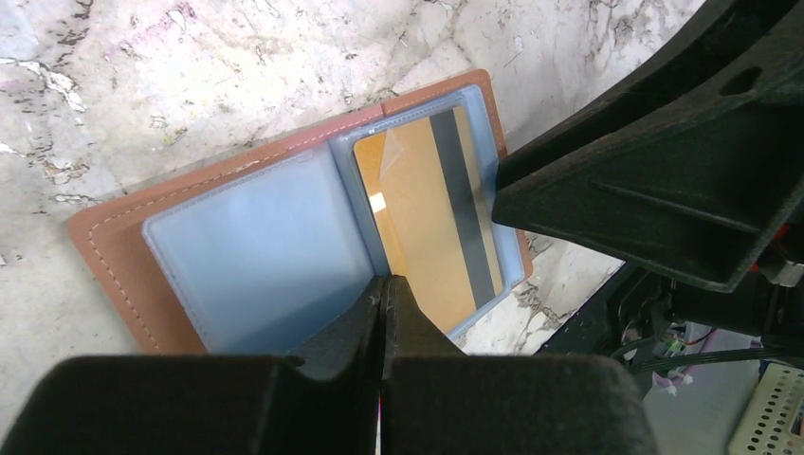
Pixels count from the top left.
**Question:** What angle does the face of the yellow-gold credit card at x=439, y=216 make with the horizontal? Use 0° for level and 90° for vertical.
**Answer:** 1 degree

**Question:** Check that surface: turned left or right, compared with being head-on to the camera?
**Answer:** right

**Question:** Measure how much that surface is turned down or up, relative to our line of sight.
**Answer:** down by 4 degrees

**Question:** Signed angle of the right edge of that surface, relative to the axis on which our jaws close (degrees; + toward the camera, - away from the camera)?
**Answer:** -38

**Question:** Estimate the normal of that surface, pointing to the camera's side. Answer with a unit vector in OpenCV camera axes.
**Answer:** x=0.61, y=0.06, z=-0.79

